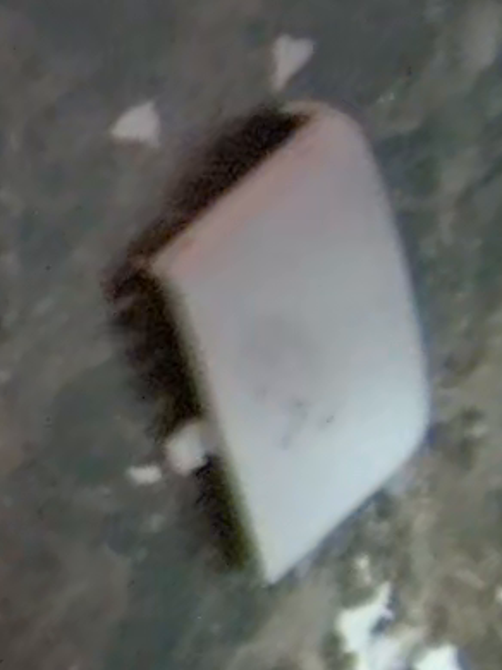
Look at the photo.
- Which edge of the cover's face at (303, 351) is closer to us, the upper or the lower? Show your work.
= Normal (right, down, forward): (0.86, 0.09, -0.50)
Result: Upper.
